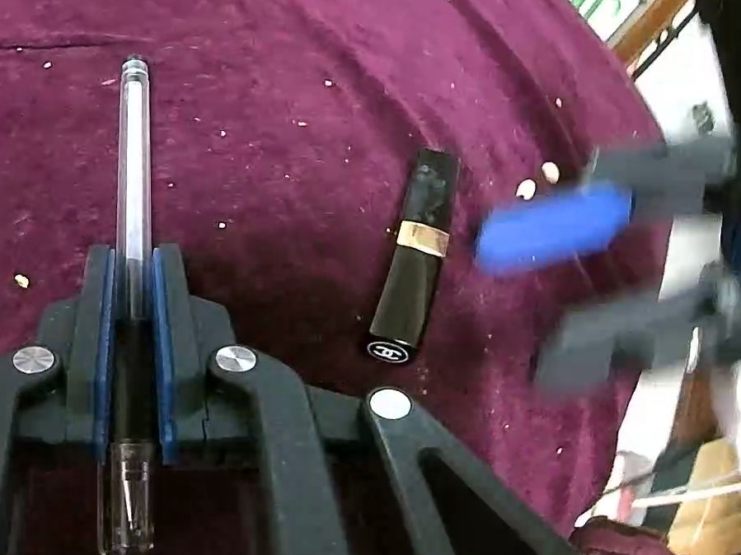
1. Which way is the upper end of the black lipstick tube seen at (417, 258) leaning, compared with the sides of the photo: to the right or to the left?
right
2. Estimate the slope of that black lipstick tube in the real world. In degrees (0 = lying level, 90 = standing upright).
1°
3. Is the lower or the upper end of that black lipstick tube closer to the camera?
lower
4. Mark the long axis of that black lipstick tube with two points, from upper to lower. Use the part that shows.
(437, 150) and (387, 363)
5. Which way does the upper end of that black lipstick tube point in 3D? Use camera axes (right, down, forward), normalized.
[0.25, -0.83, 0.50]
